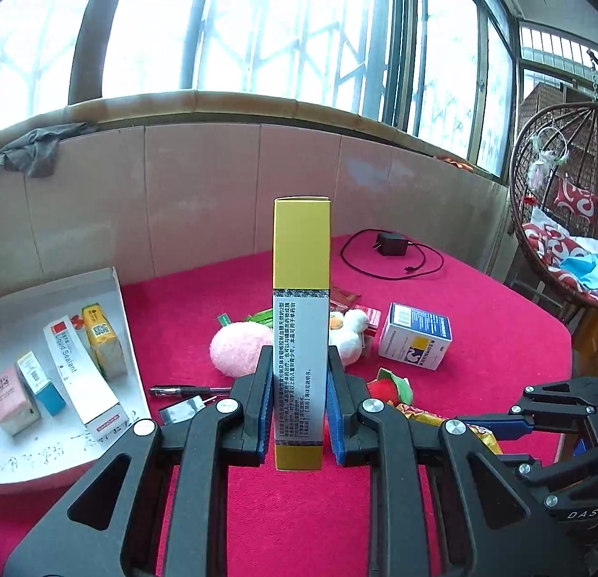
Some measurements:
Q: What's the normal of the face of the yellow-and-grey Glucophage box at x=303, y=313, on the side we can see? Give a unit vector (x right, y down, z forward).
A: (-0.04, 0.05, -1.00)
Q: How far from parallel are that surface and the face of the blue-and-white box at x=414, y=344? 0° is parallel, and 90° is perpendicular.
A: 31°
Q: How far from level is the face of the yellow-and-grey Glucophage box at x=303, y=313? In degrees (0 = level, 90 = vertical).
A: 61°
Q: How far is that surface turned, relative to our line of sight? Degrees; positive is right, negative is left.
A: -1
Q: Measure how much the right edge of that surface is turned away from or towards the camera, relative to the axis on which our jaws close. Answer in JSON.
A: {"direction": "towards", "degrees": 3}
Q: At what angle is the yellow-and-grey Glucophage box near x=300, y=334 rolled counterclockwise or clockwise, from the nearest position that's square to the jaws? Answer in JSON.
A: {"direction": "clockwise", "degrees": 1}
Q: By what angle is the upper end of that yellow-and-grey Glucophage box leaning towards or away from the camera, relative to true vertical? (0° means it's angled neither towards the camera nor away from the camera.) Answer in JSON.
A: {"direction": "away", "degrees": 30}
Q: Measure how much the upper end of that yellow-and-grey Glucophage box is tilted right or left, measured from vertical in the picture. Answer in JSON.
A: {"direction": "right", "degrees": 1}
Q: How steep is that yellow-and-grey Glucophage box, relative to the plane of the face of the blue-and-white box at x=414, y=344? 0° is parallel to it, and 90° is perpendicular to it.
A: 25°
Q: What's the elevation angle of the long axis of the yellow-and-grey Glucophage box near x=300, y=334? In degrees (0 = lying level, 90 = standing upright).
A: 60°
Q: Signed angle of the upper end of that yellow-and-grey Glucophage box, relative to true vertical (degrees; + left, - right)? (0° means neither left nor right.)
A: 7
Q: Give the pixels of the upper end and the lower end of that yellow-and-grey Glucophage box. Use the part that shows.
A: x=302, y=196 and x=297, y=470
